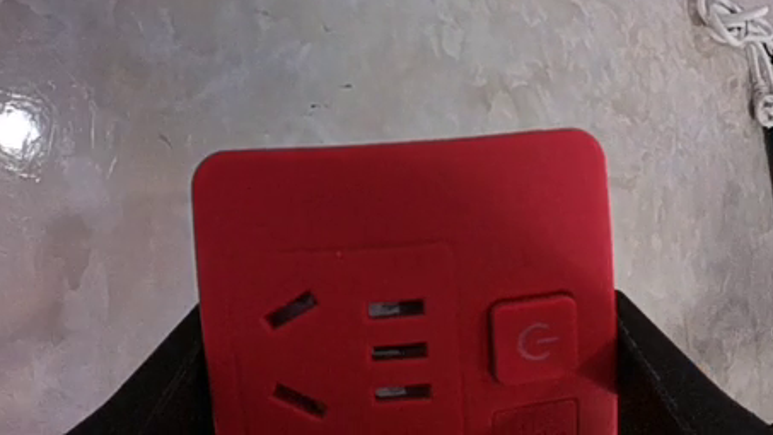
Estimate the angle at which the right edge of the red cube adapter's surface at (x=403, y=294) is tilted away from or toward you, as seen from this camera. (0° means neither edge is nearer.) Away by 4 degrees.
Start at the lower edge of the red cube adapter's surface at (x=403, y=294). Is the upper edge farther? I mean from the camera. No.
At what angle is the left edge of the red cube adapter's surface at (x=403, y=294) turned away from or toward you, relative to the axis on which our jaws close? Toward by 4 degrees.
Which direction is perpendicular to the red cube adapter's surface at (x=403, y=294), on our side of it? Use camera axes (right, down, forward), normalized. x=0.03, y=0.10, z=-0.99
